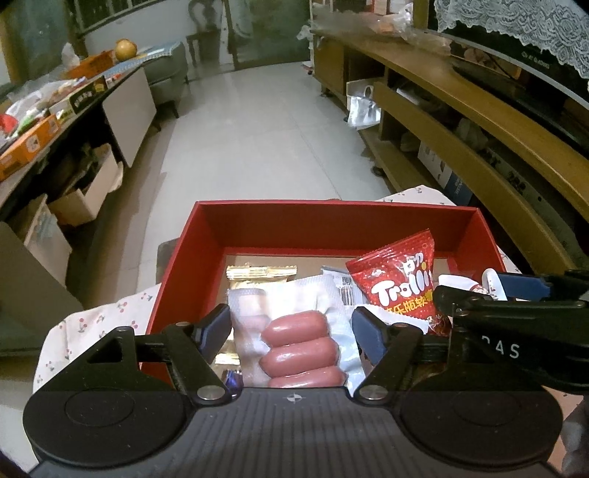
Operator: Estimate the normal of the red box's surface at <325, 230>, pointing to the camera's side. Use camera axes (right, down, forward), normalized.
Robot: x=-0.08, y=0.73, z=-0.67
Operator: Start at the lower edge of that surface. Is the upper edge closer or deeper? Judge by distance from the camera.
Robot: closer
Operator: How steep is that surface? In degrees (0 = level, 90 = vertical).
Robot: 89 degrees
